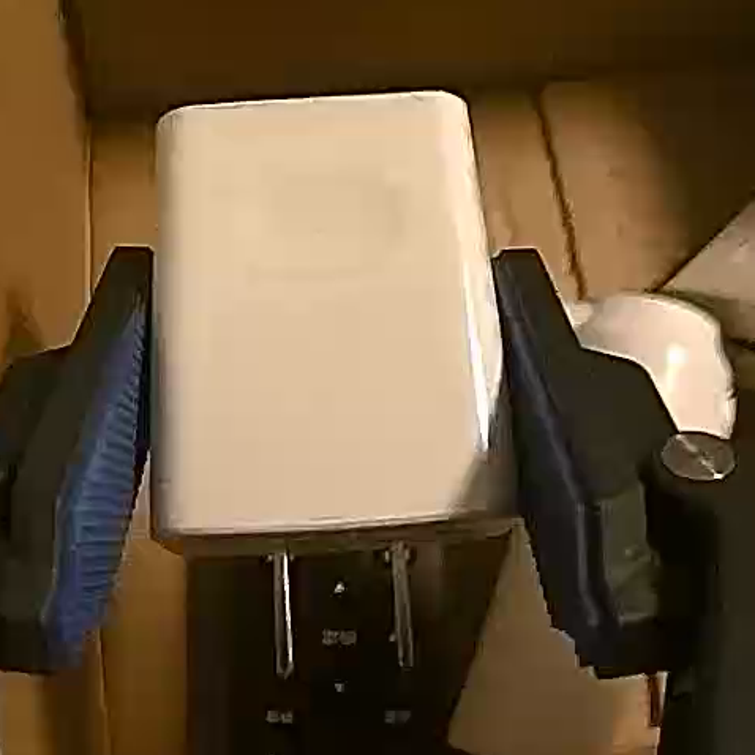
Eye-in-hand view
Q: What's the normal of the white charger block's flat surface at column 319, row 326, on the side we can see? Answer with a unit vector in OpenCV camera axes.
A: (0.01, -0.25, -0.97)
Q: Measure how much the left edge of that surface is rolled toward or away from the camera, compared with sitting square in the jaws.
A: 3° away
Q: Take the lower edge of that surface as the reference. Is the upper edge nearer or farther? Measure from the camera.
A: farther
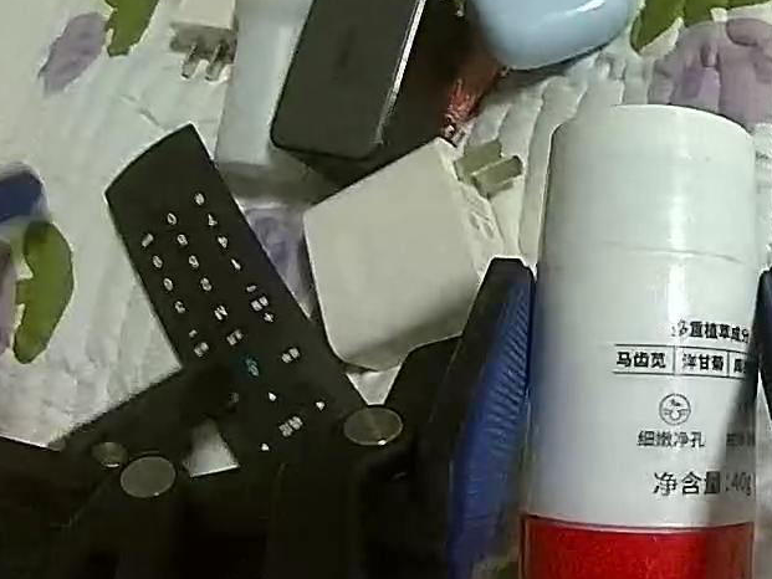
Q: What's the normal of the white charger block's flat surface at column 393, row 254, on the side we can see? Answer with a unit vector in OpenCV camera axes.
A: (-0.51, -0.14, -0.85)
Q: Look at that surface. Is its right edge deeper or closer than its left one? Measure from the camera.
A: closer
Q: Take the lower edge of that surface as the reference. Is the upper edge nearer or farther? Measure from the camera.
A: farther
